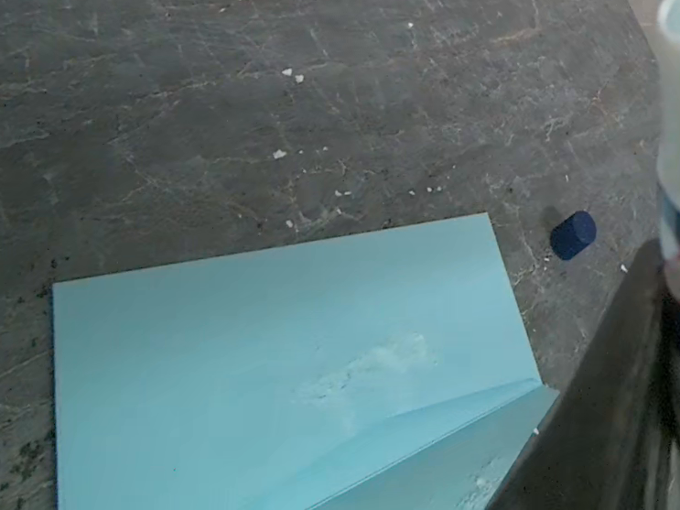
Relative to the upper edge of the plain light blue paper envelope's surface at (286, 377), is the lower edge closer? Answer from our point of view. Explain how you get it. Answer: Normal (right, down, forward): x=0.50, y=-0.43, z=-0.75
Result: yes
